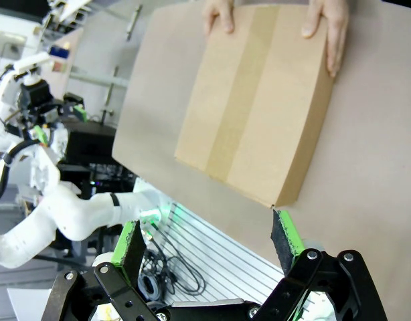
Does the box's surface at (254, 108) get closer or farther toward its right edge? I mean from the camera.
Closer.
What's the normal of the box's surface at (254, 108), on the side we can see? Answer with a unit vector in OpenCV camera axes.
(-0.64, -0.06, -0.77)
